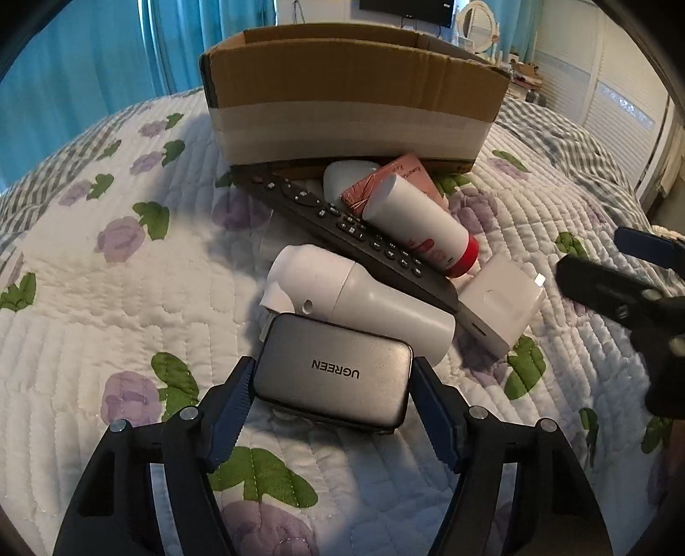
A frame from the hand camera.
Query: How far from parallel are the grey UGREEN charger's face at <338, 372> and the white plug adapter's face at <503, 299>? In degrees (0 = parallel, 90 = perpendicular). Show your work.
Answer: Normal (right, down, forward): [0.09, -0.55, -0.83]
Other normal: [-0.18, -0.49, -0.85]
Result: 16 degrees
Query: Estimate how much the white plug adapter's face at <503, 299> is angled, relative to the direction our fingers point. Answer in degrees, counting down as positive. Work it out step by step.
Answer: Normal (right, down, forward): [-0.18, -0.49, -0.85]
Fingers: [-0.05, -0.21, 0.98]
Result: -42
